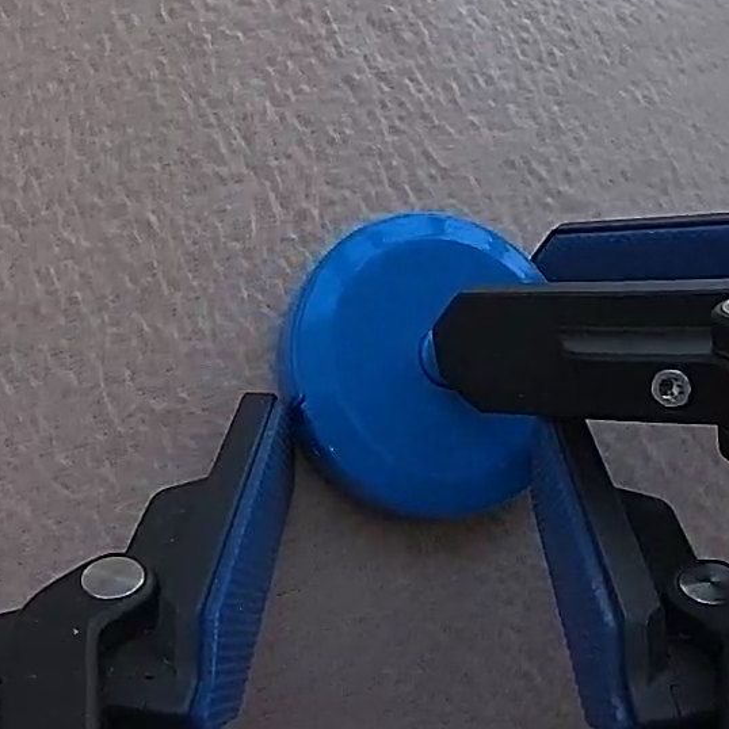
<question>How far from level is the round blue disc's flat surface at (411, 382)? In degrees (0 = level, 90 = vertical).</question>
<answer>4 deg.</answer>
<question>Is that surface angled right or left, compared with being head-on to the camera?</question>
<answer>Right.</answer>
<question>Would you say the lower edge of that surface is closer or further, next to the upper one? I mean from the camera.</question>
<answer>Closer.</answer>
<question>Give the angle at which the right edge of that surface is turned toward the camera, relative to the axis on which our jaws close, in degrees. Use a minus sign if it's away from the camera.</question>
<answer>-19</answer>
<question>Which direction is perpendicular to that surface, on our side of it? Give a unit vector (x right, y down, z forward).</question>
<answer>(0.29, -0.18, -0.94)</answer>
